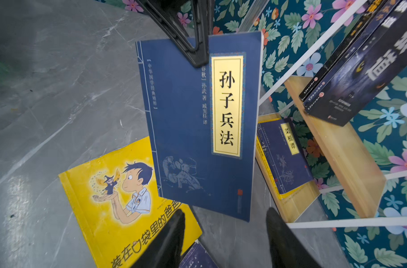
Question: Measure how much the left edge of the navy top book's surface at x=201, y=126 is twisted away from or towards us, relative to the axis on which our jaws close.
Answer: away from us by 20°

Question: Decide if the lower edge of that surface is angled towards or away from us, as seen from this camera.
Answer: away from us

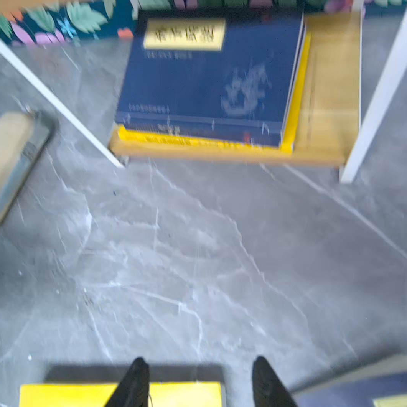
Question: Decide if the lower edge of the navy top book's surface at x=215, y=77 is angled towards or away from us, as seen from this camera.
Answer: towards us

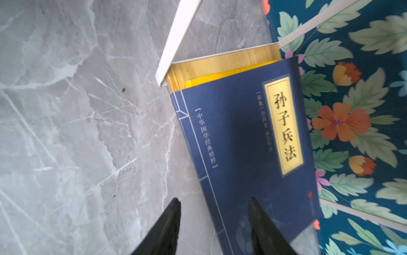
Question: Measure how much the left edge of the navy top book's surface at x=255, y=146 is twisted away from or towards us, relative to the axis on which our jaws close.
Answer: towards us by 21°

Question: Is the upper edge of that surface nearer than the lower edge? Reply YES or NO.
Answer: YES

